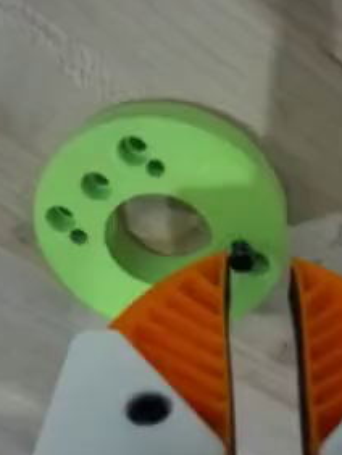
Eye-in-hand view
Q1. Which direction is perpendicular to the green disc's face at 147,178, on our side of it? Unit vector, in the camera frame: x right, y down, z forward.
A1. [-0.18, 0.47, -0.86]

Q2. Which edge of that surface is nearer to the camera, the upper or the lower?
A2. the upper edge

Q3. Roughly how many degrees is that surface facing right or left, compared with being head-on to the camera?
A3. left by 14 degrees

